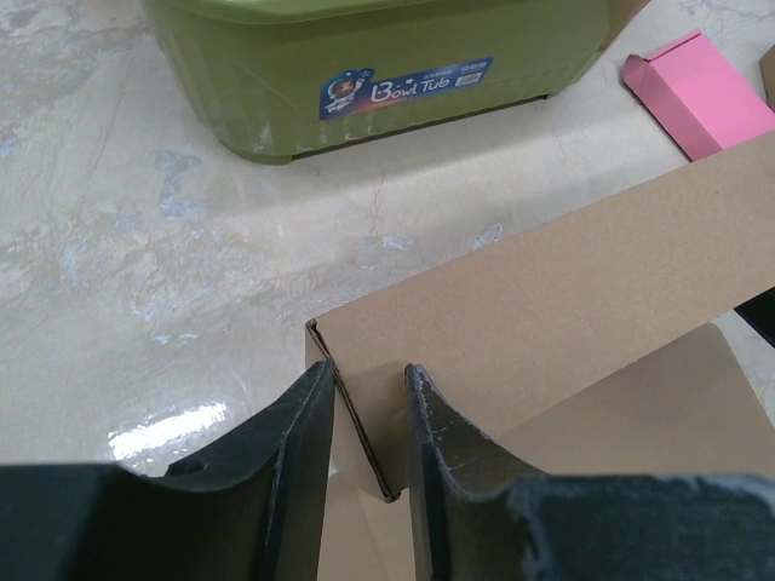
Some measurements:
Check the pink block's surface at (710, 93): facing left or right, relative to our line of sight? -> right
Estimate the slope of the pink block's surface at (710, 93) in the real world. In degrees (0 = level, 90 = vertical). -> 0°
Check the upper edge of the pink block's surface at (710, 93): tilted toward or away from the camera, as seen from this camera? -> away
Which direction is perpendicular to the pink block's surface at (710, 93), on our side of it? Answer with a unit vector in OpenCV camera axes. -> [0.15, -0.29, -0.95]
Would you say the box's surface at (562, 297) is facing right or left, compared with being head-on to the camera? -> right
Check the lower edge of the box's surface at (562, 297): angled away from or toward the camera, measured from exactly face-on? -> toward
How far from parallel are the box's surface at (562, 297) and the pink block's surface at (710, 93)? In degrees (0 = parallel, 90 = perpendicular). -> 4°
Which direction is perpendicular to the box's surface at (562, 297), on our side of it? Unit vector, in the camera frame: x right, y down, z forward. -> [0.14, -0.35, -0.93]
